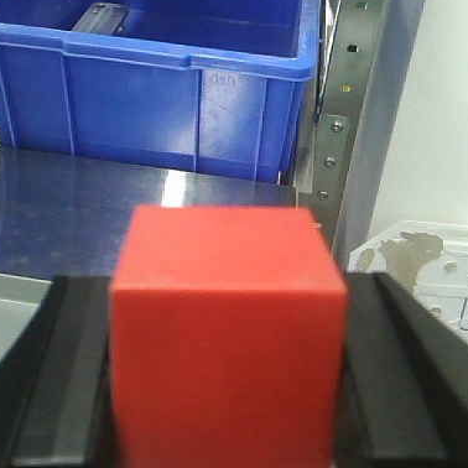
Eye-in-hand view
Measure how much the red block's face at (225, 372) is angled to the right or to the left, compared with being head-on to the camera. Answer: Right by 8°.
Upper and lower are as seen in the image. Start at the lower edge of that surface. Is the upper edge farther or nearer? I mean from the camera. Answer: Nearer.
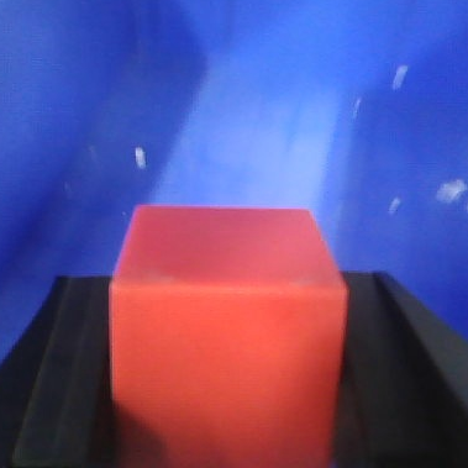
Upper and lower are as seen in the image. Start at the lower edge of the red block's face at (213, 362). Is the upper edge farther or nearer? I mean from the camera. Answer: Nearer.
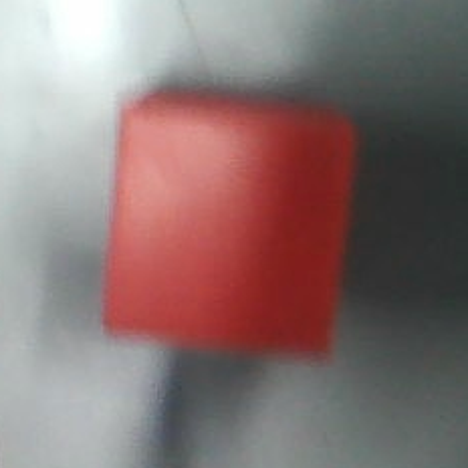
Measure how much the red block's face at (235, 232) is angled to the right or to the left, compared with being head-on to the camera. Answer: Left by 3°.
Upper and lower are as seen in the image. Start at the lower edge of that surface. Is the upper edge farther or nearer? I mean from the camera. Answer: Nearer.
